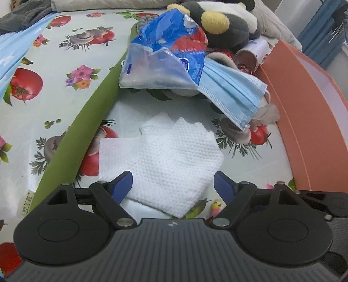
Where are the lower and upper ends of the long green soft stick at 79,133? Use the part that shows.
41,217 and 134,57

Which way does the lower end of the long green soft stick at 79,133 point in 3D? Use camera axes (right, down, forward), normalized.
x=-0.26, y=0.82, z=-0.51

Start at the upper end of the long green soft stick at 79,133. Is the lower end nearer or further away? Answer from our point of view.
nearer

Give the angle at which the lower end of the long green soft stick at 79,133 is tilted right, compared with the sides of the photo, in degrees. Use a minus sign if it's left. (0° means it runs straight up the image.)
-30

